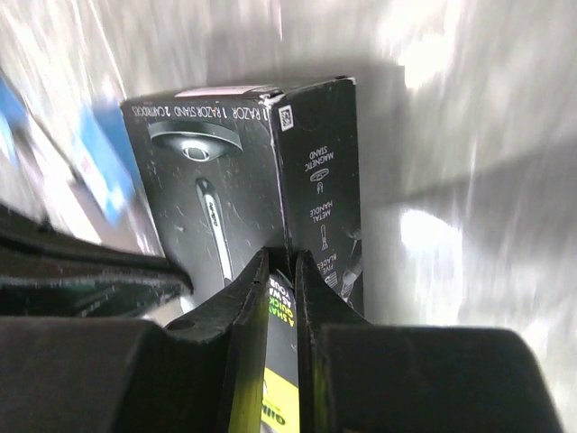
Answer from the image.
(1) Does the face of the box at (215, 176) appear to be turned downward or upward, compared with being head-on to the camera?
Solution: down
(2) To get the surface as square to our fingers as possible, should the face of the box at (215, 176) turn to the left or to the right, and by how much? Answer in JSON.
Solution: {"turn": "right", "degrees": 40}
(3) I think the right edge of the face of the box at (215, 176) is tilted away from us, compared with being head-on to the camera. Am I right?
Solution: no
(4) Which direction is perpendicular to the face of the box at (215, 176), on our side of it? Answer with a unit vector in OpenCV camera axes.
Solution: x=-0.65, y=0.41, z=-0.64
